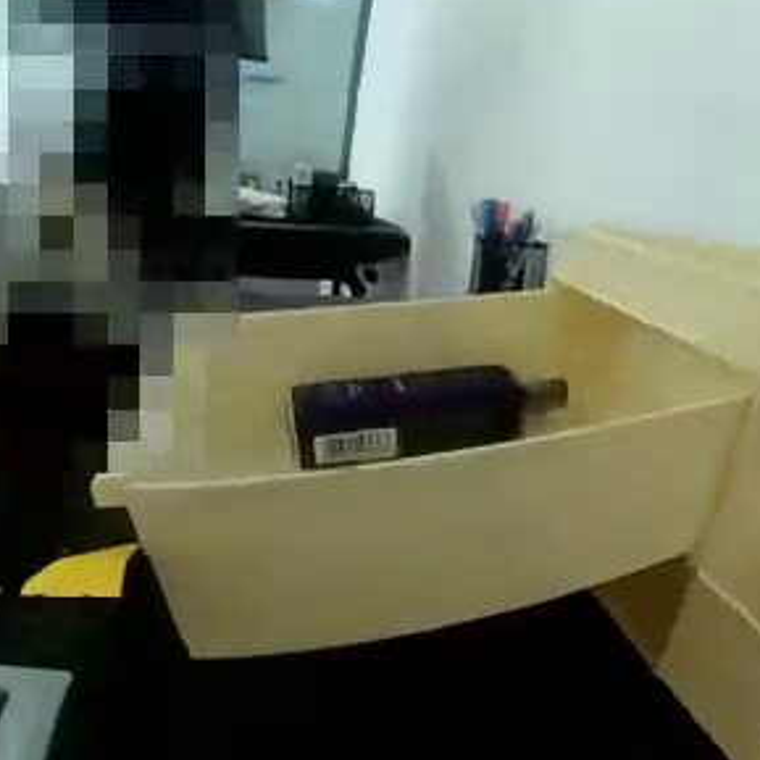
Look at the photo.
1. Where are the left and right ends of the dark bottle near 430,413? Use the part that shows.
292,432 and 567,389
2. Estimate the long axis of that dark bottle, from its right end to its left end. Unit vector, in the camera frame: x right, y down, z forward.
x=-0.97, y=0.12, z=-0.20
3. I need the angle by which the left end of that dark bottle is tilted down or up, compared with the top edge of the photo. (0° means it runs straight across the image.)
Down by 9°.
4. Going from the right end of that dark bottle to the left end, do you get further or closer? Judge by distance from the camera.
Closer.
